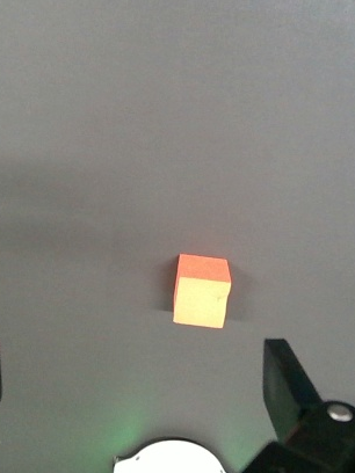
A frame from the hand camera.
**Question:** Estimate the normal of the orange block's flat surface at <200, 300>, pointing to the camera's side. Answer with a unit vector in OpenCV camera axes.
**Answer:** x=-0.02, y=0.37, z=-0.93

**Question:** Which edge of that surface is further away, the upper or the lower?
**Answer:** lower

